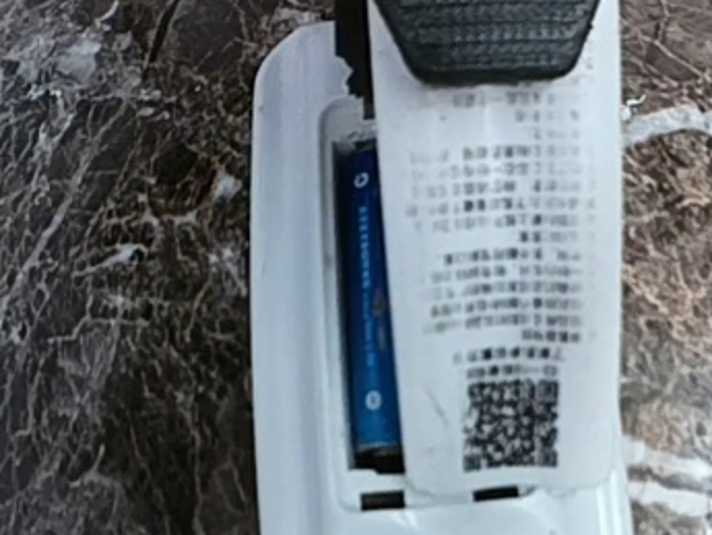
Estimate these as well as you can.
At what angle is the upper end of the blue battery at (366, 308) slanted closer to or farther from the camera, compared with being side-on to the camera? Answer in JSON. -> {"direction": "farther", "degrees": 21}
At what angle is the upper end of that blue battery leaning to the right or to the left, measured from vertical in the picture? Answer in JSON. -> {"direction": "left", "degrees": 4}
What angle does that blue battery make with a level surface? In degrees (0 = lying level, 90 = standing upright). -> 0 deg.
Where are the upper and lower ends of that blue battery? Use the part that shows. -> (357, 144) and (379, 472)
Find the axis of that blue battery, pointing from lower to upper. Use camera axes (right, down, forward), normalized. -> x=-0.06, y=-0.92, z=0.39
